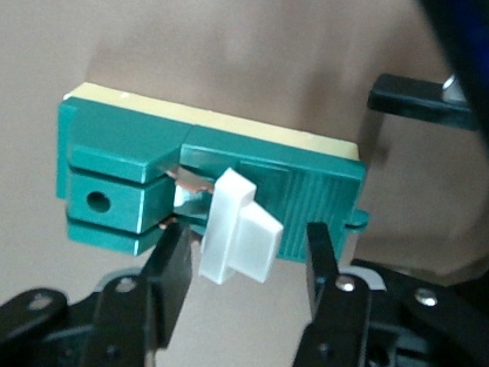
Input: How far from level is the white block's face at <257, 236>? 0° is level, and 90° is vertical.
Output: 7°.
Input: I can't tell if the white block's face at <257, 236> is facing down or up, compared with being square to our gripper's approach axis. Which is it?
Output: Down.
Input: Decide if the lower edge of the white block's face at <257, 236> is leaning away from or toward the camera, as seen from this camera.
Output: Away from the camera.
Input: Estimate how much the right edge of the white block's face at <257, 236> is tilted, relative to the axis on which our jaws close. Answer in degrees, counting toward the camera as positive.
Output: 13
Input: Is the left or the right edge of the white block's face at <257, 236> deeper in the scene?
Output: The left edge.
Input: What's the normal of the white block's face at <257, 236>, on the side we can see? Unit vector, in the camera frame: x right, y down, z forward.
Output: [-0.27, 0.44, -0.86]
